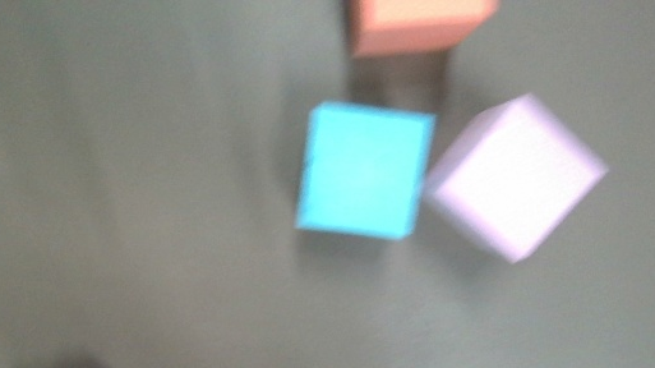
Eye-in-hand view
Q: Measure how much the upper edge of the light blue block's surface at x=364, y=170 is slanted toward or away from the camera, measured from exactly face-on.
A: away from the camera by 1 degree
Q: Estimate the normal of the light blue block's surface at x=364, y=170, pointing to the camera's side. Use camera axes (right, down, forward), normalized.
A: [0.06, 0.00, -1.00]
